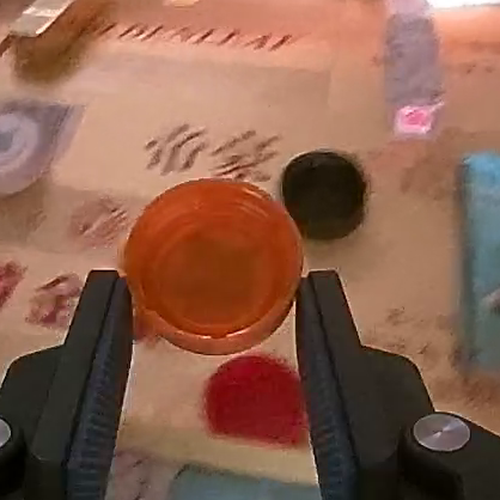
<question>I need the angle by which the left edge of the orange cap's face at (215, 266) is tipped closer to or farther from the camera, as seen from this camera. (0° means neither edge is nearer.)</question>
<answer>farther from the camera by 9 degrees</answer>
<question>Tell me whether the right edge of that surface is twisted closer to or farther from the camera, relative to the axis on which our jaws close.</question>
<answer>closer to the camera</answer>
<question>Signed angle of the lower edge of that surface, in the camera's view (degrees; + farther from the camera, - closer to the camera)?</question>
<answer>-10</answer>
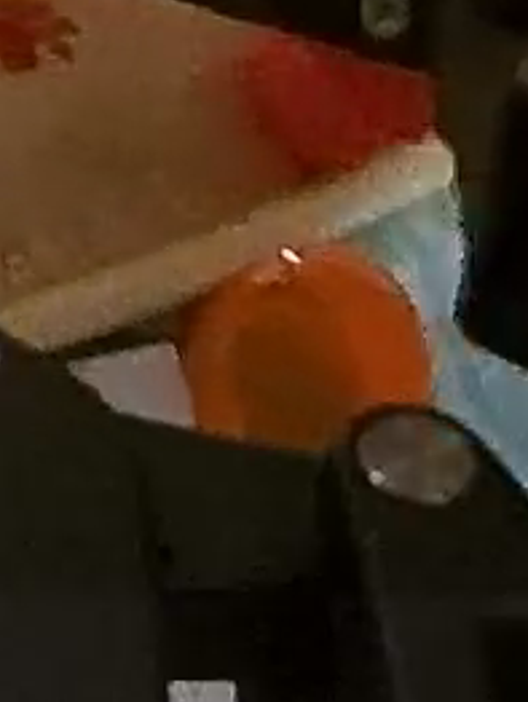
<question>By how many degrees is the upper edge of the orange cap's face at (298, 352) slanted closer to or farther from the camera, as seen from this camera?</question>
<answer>farther from the camera by 3 degrees</answer>
